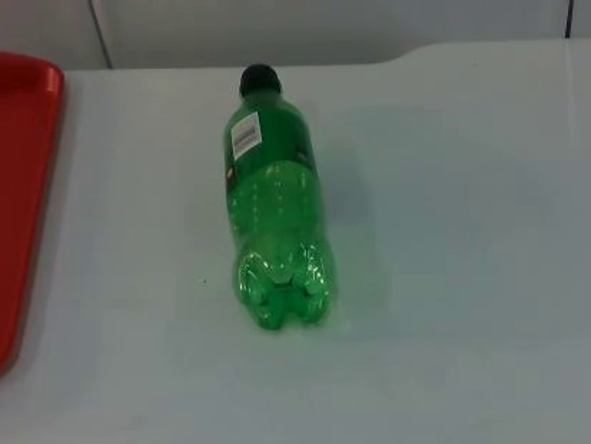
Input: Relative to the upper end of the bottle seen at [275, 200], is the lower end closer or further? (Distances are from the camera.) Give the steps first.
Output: Ends: lower [289, 327]; upper [260, 64]
Axis, upper to lower (right, down, forward): [0.09, 0.73, -0.68]
Result: closer
